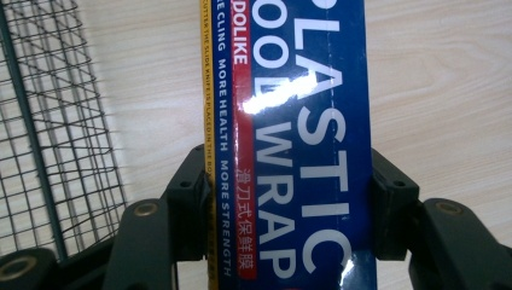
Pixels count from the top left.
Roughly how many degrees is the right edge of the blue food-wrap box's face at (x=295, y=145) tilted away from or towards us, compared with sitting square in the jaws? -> Away from us by 7°
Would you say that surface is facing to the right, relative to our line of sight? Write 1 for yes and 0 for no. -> 1
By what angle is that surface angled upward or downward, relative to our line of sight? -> Upward by 4°
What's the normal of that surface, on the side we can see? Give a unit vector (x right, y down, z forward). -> [0.12, -0.07, -0.99]
